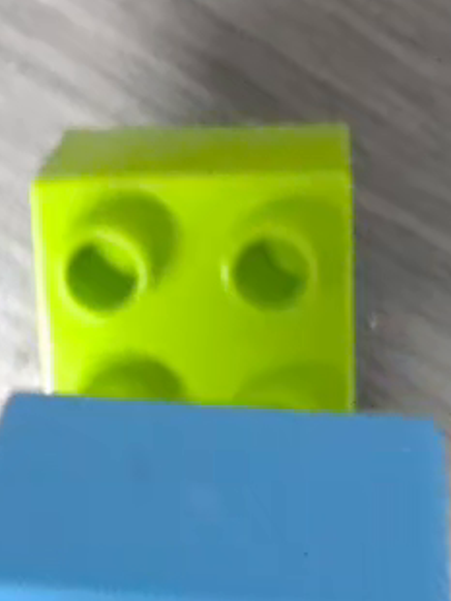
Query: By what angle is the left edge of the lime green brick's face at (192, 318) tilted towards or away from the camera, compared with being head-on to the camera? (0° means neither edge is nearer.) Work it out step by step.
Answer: Normal (right, down, forward): [0.04, 0.39, -0.92]
Result: 1° towards the camera.
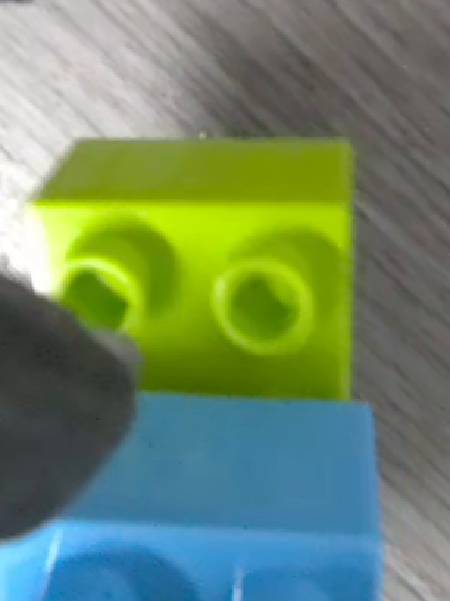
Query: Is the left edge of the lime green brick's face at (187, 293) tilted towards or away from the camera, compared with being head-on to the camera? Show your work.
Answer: Normal (right, down, forward): [-0.10, 0.30, -0.95]
Result: Away from the camera.
